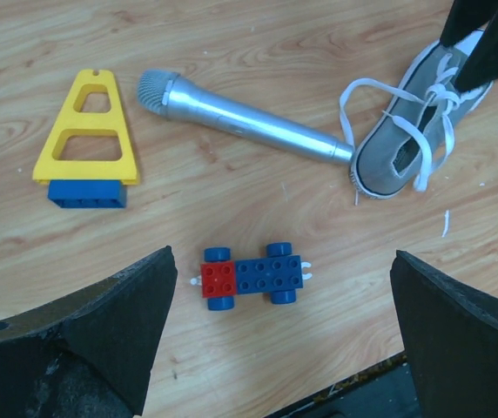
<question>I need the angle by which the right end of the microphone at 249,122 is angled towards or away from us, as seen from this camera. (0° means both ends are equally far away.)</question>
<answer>Away by 2 degrees</answer>
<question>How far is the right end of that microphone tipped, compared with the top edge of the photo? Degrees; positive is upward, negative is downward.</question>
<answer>-18</answer>
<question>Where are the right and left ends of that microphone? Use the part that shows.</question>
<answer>351,156 and 138,86</answer>
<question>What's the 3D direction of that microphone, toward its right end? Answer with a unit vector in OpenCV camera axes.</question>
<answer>x=0.96, y=0.28, z=0.09</answer>
